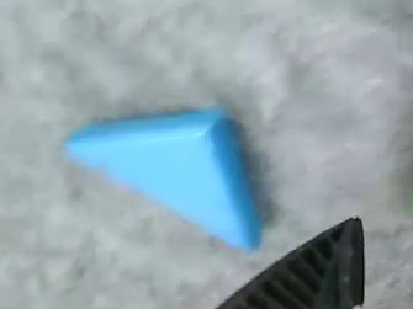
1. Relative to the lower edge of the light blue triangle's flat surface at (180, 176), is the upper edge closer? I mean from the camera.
yes
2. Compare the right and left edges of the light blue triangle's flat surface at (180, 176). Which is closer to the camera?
right
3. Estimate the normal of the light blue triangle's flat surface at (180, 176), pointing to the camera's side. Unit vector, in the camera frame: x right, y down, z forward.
(-0.32, 0.49, -0.81)
